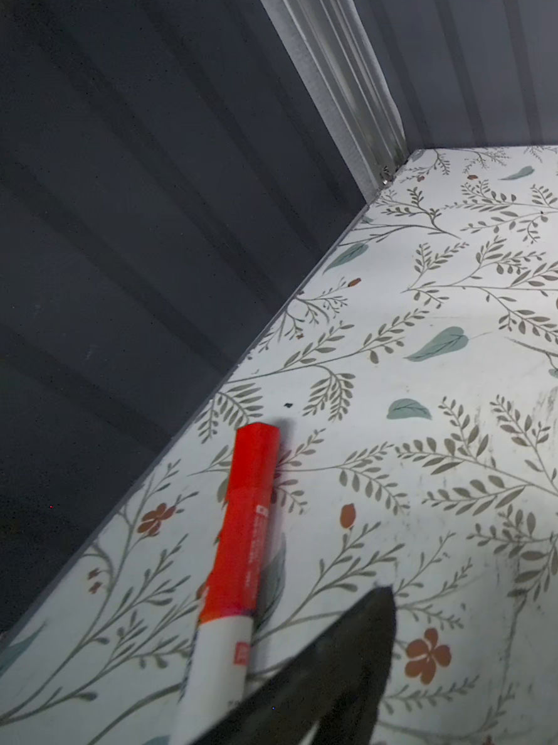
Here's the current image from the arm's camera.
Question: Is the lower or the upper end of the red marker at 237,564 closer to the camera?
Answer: Lower.

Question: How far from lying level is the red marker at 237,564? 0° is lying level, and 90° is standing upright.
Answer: 0 deg.

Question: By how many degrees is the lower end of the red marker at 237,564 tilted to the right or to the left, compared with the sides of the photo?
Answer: 10 deg left.

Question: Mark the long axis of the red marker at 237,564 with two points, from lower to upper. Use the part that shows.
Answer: 206,739 and 262,423

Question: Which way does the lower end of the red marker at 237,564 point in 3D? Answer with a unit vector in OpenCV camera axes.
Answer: x=-0.10, y=0.70, z=-0.70

